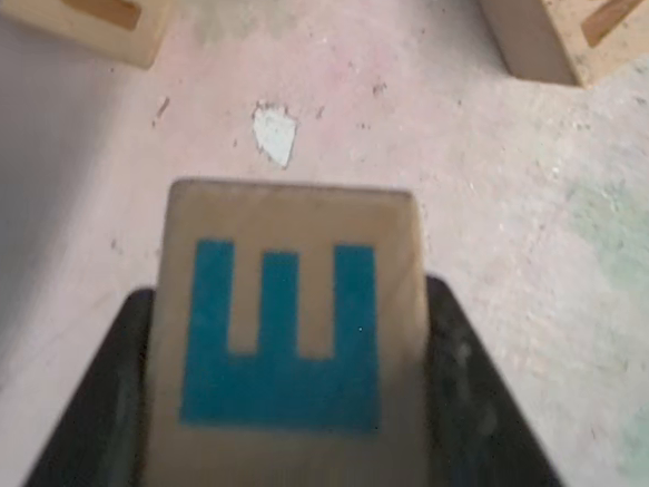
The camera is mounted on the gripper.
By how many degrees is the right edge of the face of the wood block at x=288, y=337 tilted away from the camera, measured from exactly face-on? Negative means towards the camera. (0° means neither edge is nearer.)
1
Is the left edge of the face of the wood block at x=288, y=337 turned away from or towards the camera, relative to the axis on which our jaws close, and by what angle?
1° towards
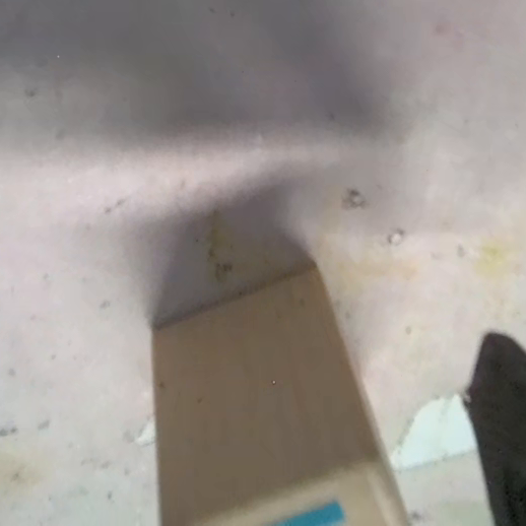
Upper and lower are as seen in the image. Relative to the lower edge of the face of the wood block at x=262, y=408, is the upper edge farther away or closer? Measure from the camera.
Farther away
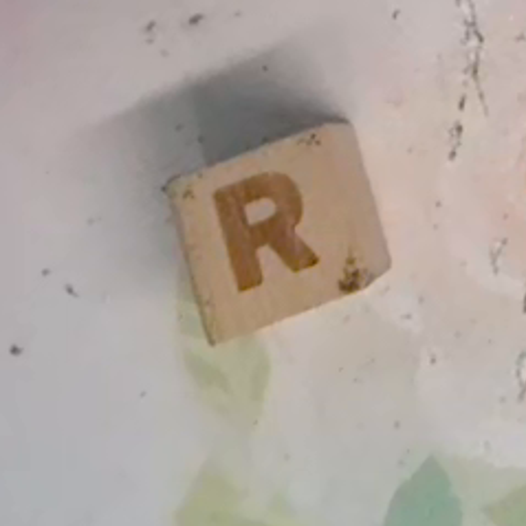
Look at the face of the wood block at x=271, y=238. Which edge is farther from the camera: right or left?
Left
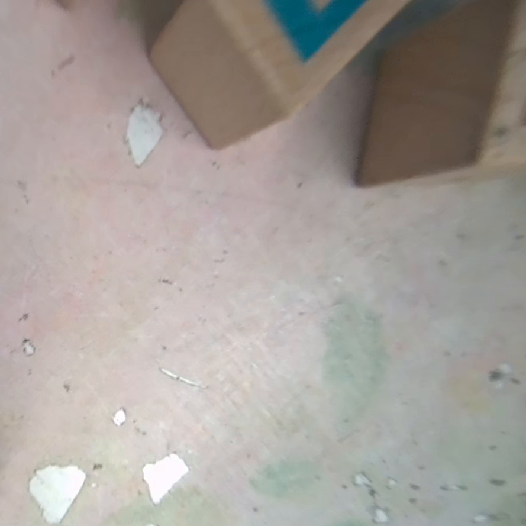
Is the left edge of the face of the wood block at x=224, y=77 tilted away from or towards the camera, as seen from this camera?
Away
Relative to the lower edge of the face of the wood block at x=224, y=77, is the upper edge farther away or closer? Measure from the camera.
Closer
